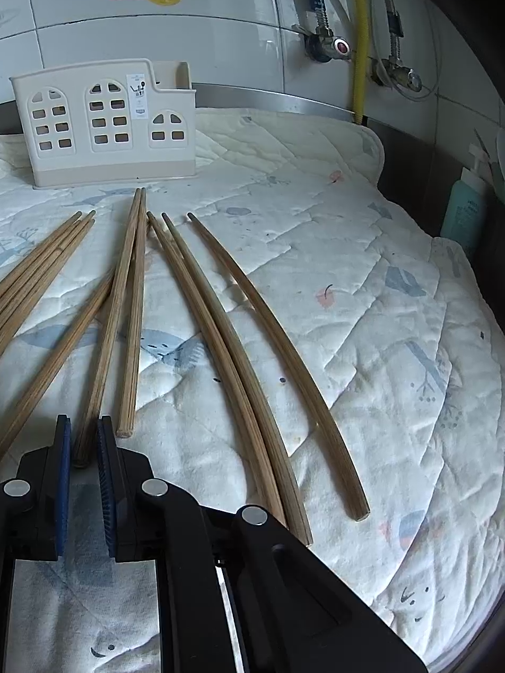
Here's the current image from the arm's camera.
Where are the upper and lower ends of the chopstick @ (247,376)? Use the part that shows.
(161,214) and (304,547)
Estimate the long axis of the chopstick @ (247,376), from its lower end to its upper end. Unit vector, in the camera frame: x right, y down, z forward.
x=-0.39, y=-0.70, z=0.60
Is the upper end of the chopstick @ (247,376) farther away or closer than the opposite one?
farther away
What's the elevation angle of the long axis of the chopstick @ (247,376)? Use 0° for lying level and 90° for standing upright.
0°
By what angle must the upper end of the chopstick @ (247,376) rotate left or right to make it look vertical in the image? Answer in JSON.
{"turn": "right", "degrees": 23}
